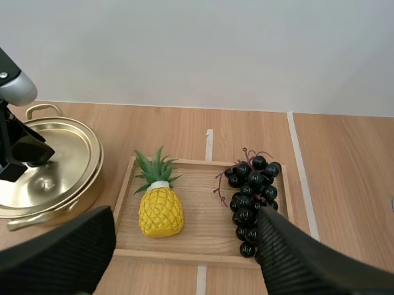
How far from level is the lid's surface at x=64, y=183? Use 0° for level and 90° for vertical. 2°
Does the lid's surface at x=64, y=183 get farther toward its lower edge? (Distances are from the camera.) no
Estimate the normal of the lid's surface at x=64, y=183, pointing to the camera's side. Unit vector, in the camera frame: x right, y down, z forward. x=0.00, y=-0.61, z=-0.80
